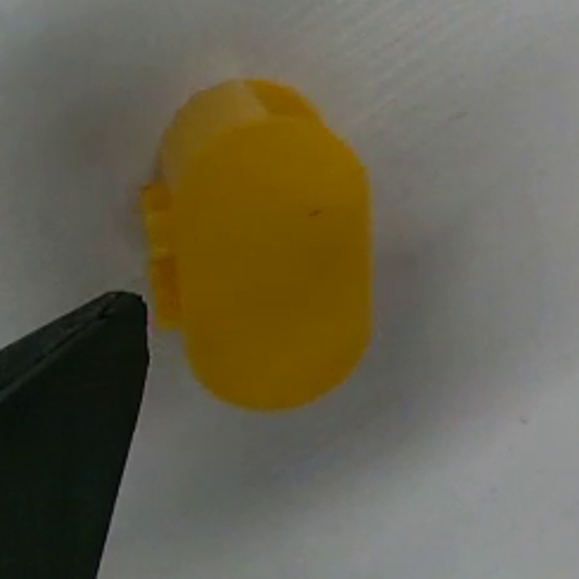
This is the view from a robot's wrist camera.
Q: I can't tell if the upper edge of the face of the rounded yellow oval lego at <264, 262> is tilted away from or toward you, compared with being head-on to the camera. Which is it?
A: Toward
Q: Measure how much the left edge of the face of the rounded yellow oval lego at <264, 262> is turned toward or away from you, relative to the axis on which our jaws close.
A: 19° toward
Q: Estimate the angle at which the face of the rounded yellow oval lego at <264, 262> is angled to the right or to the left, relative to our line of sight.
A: 11° right
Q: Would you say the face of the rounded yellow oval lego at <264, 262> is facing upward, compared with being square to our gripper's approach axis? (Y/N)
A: Y
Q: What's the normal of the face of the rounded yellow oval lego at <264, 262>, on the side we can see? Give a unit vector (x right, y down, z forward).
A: x=0.20, y=0.42, z=-0.88
